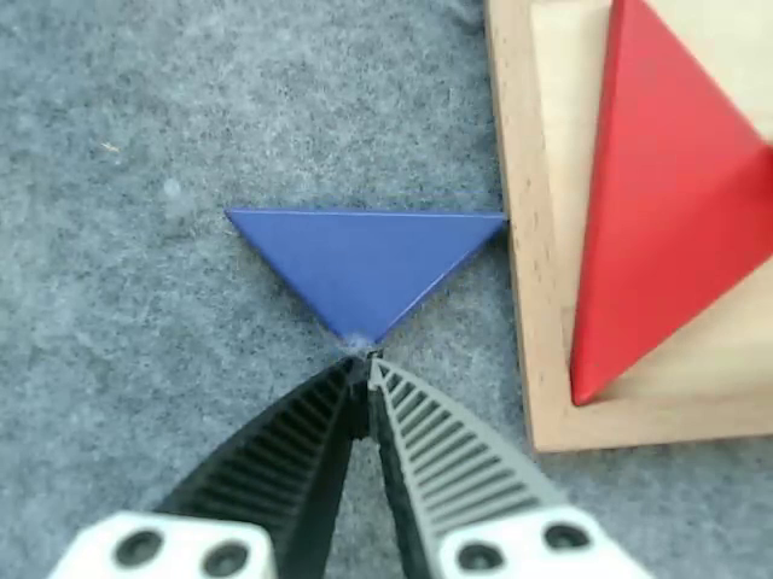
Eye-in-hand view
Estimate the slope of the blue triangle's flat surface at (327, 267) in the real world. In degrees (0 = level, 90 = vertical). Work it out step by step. Normal (right, down, forward): (0.13, -0.06, -0.99)
Up: (-0.05, -0.03, -1.00)
Result: 10 deg
